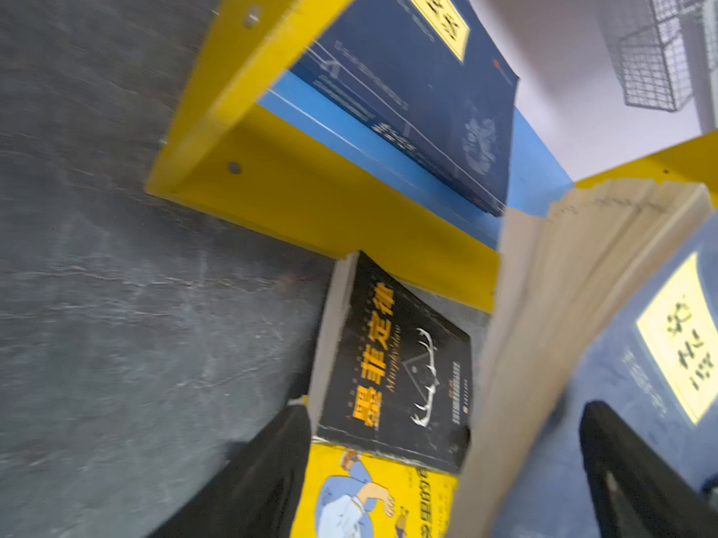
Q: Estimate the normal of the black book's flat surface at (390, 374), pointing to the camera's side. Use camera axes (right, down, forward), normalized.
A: x=0.70, y=-0.28, z=-0.66
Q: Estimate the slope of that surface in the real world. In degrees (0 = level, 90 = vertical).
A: 9°.
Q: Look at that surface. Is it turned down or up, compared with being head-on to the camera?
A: Up.
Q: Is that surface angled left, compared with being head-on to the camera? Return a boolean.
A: False
